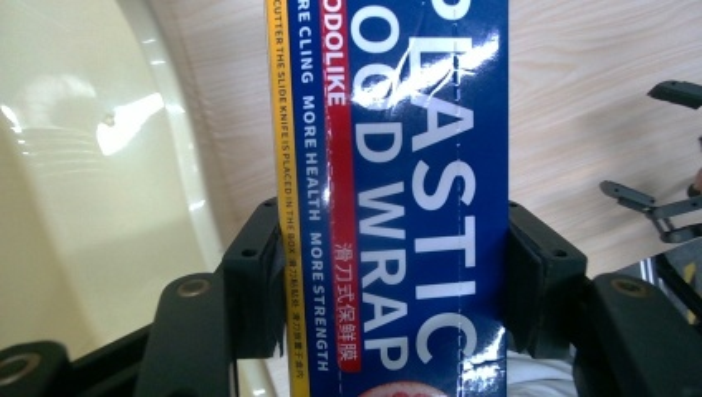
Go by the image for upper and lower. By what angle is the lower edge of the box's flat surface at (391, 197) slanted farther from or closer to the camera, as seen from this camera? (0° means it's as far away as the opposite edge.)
Farther by 4°

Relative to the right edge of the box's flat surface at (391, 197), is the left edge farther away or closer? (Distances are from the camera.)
Closer

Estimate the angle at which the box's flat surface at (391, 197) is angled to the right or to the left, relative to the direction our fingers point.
Right by 4°

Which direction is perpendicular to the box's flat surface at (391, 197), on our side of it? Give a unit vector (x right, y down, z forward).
[0.07, 0.08, -0.99]

